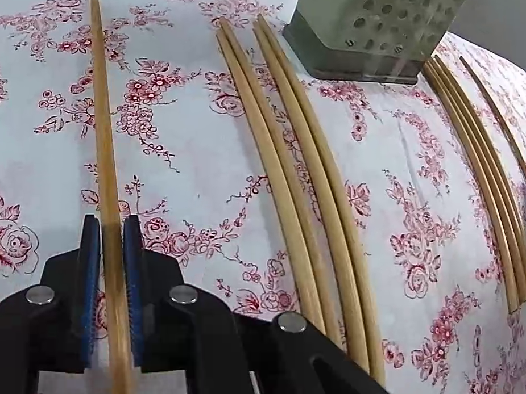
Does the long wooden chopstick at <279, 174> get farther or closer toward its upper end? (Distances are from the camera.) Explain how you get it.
Ends: upper <220, 21>; lower <316, 333>
Axis, lower to upper (right, down, forward): [-0.24, -0.87, 0.43]
Result: farther
